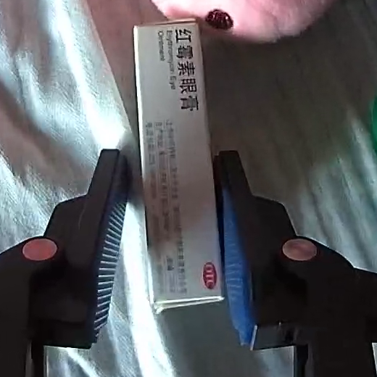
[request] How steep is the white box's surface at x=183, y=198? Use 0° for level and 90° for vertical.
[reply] 4°
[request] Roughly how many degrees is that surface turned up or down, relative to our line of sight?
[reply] Up by 5°
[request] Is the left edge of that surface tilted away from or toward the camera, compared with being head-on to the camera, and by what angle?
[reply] Away from the camera by 2°
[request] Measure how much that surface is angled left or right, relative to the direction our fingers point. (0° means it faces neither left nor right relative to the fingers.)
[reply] Left by 5°
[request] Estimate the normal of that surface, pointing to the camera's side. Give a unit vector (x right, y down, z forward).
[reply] x=-0.02, y=-0.11, z=-0.99
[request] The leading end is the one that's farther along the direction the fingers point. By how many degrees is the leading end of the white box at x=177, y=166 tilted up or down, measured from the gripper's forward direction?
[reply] Up by 52°
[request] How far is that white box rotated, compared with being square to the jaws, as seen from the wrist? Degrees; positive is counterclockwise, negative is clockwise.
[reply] 6
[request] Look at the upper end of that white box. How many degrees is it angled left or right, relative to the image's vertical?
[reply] Left by 5°
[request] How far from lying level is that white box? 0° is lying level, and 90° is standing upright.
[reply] 0°
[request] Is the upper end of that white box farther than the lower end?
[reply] Yes
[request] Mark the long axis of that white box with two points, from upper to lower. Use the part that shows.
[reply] x=164, y=22 and x=189, y=309
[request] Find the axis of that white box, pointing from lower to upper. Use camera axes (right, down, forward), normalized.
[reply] x=-0.09, y=-0.99, z=0.08
